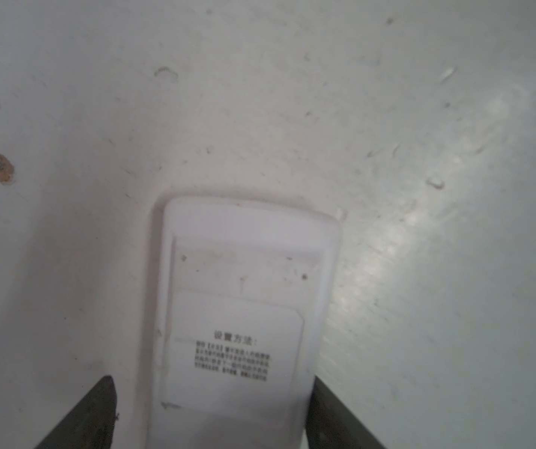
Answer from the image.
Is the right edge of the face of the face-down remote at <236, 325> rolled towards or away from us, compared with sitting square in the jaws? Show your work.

Normal (right, down, forward): [0.09, 0.07, -0.99]
Line between the fingertips: [0.96, 0.01, 0.26]
Result: Towards us

